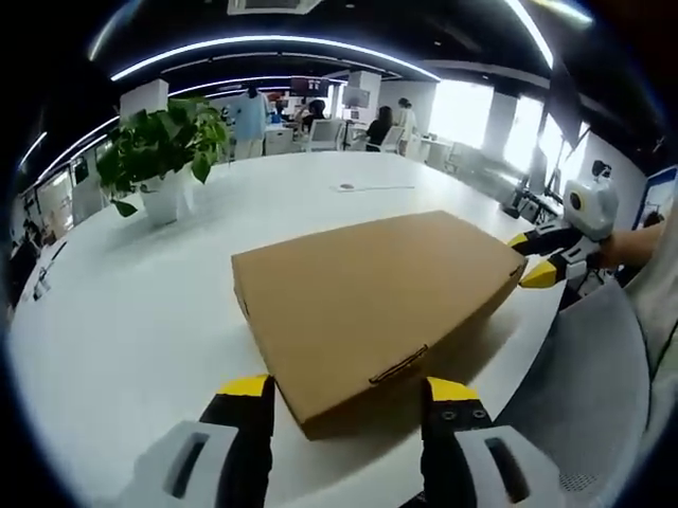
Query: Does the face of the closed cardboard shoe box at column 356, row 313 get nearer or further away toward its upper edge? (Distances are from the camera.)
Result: further away
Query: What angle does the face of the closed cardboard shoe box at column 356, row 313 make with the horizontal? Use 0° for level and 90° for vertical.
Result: 4 degrees
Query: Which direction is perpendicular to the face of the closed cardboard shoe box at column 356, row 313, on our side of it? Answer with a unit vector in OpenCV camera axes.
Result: x=0.02, y=-0.84, z=-0.54
